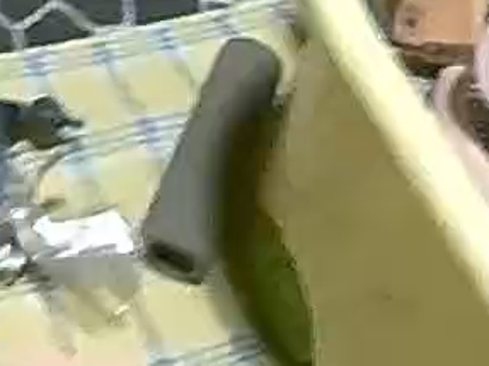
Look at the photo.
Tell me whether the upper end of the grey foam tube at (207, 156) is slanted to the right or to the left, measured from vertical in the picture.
right
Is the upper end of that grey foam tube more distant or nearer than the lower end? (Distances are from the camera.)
more distant
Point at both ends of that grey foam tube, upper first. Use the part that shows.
(253, 40) and (160, 272)
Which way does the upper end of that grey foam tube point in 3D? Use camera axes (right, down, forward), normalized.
(0.28, -0.78, 0.56)
